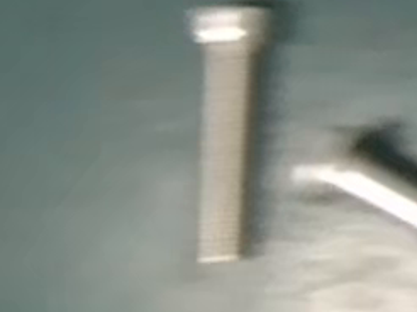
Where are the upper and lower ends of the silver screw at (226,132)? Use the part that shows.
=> (234,2) and (218,262)
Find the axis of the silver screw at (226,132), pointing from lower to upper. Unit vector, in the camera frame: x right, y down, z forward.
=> x=0.06, y=-1.00, z=-0.07
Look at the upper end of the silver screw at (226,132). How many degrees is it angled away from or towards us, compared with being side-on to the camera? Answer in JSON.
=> {"direction": "towards", "degrees": 3}
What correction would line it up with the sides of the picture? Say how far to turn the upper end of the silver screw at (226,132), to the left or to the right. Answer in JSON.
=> {"turn": "left", "degrees": 4}
